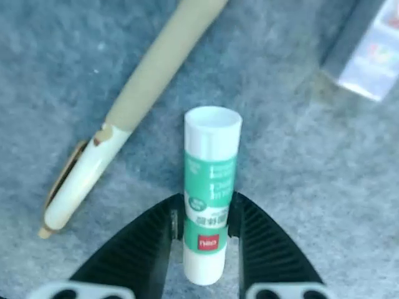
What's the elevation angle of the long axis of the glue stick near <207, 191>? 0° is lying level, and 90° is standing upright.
1 degree
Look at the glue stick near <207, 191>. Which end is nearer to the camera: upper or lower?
Upper
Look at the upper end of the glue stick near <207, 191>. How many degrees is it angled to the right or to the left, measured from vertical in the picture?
2 degrees right
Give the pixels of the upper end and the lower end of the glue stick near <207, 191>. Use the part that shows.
<210, 106> and <204, 285>
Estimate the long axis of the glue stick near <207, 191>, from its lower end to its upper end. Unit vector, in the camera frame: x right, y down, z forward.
[0.01, -0.87, -0.49]
